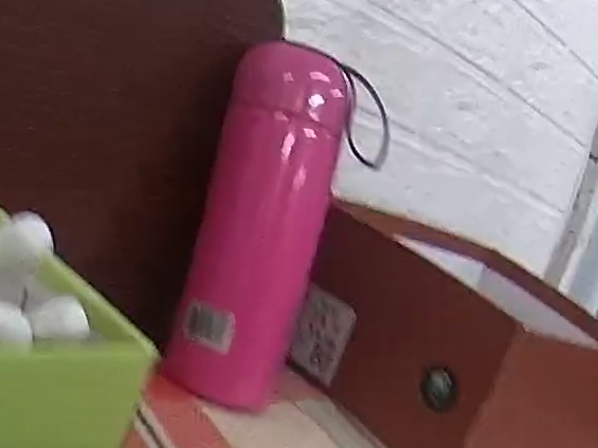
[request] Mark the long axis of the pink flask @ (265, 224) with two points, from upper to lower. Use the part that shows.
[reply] (301, 46) and (216, 402)
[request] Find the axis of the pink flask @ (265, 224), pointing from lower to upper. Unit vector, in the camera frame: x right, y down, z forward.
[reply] x=0.28, y=-0.96, z=0.02
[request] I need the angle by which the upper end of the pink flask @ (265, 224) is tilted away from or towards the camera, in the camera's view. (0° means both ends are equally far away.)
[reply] away by 1 degree
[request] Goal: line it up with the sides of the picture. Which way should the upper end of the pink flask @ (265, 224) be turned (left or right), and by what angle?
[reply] turn it left by 13 degrees
